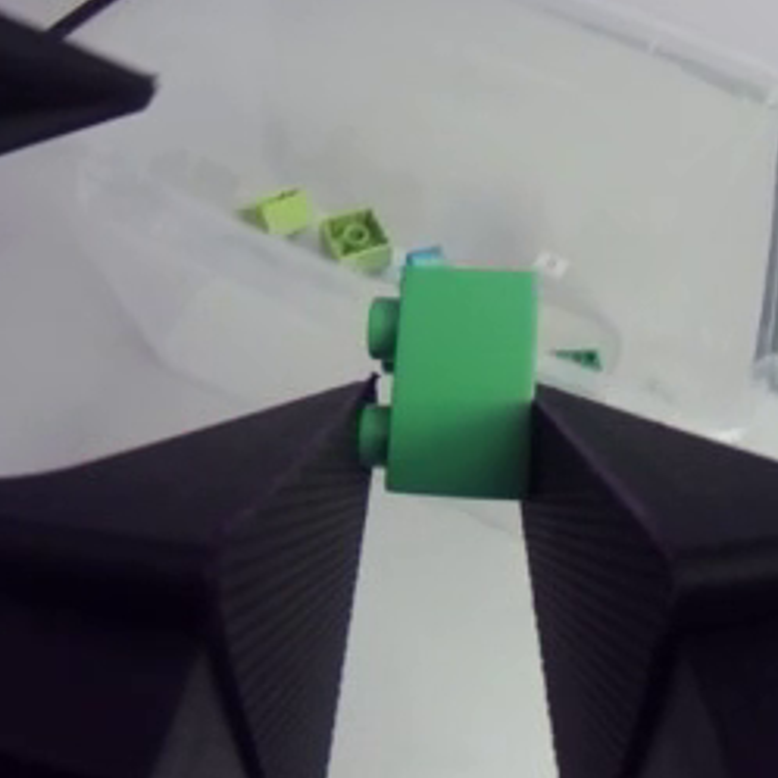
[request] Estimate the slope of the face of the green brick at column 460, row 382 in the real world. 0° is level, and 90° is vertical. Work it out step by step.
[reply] Normal (right, down, forward): x=-0.11, y=-0.05, z=-0.99
Up: x=0.03, y=-0.48, z=-0.88
Result: 27°.
